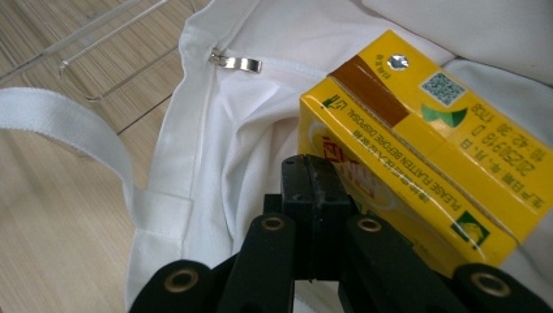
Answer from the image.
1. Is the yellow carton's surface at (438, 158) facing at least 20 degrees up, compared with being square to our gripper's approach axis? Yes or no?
Yes
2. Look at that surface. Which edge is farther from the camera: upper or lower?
Upper
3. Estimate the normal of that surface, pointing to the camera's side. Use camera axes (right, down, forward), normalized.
(-0.08, -0.33, -0.94)
